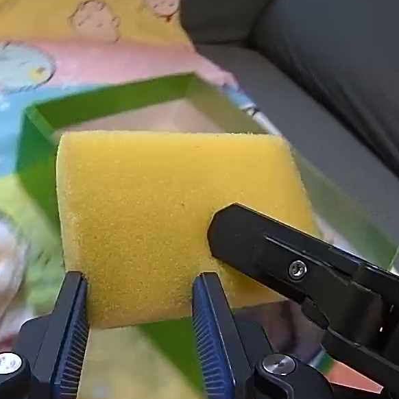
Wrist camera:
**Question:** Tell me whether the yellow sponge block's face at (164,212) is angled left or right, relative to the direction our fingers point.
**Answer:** Right

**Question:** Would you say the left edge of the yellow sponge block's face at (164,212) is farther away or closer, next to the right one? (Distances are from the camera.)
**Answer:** Closer

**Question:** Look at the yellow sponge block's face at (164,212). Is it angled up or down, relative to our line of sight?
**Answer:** Up

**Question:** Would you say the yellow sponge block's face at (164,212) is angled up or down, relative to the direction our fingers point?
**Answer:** Up

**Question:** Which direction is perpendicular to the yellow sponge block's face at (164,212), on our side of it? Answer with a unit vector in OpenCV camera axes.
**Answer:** x=0.40, y=-0.38, z=-0.84

